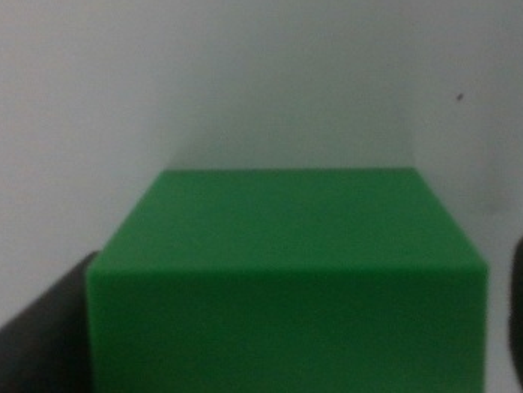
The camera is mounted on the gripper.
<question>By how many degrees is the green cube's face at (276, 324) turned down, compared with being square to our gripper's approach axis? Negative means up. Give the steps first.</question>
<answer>Normal (right, down, forward): x=0.00, y=0.12, z=-0.99
Fingers: x=0.05, y=-0.47, z=0.88
Result: -21</answer>
